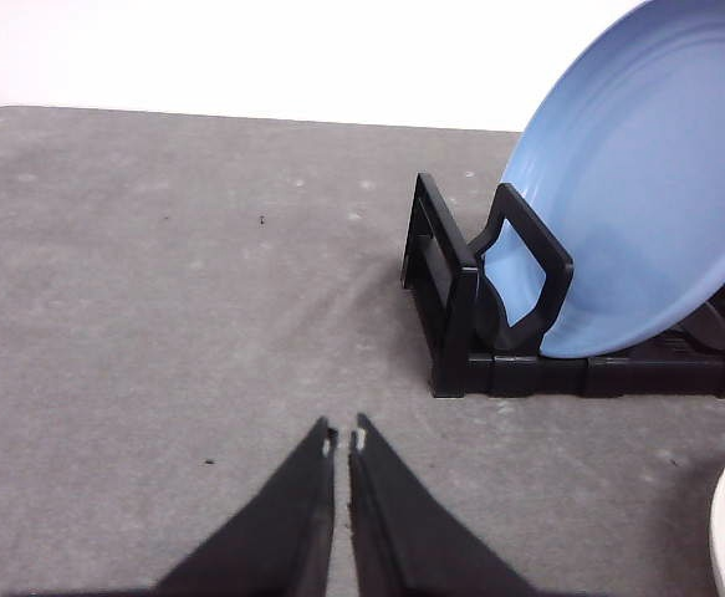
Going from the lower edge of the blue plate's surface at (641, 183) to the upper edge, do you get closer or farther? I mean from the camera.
farther

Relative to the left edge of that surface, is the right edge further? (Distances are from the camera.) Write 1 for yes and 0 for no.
0

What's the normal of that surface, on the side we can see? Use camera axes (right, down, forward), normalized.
x=-0.91, y=-0.30, z=-0.27

